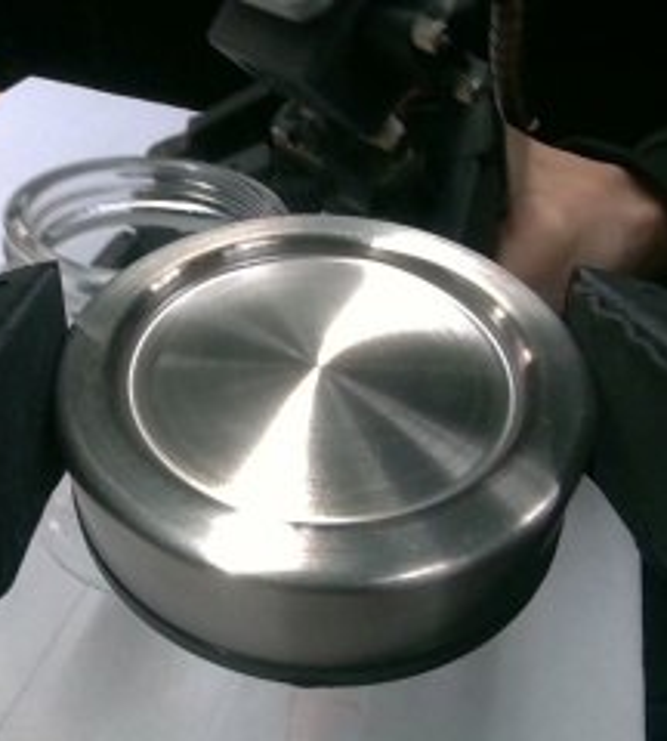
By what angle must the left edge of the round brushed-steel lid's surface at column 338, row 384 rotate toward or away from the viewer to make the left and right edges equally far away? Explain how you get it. Normal (right, down, forward): [0.03, -0.68, -0.74]
Result: turn it 3 deg away from the viewer
